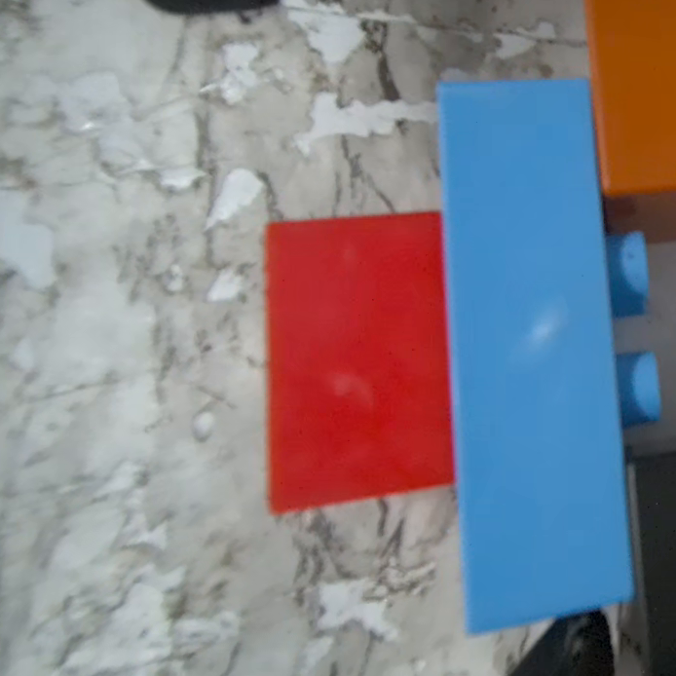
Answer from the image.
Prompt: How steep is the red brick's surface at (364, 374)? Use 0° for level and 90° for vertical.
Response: 2 deg

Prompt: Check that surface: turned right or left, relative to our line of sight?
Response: left

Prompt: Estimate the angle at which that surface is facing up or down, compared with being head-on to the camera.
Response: up by 1 deg

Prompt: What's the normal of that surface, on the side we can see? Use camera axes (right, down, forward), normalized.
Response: x=-0.37, y=-0.07, z=-0.93

